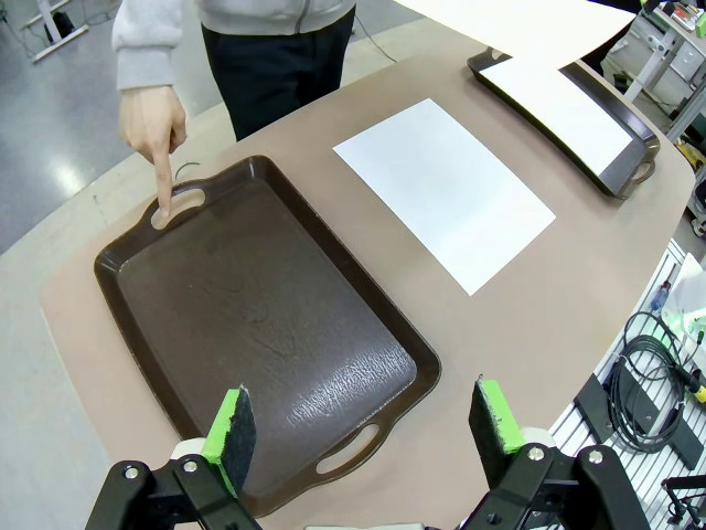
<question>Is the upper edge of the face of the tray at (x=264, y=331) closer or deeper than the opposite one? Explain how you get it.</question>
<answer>Normal (right, down, forward): (0.07, -0.40, -0.91)
Result: Deeper.</answer>
